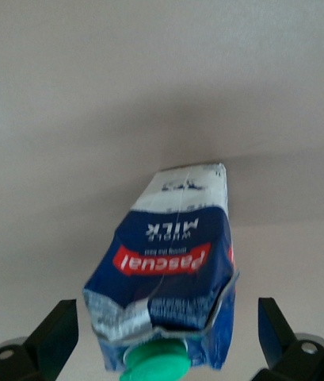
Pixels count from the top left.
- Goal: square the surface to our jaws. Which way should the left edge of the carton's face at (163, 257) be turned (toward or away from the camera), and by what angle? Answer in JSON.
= {"turn": "toward", "degrees": 7}
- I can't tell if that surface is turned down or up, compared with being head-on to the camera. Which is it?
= up
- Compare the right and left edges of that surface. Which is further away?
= left
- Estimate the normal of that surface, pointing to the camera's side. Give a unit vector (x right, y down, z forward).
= (-0.16, -0.91, -0.38)
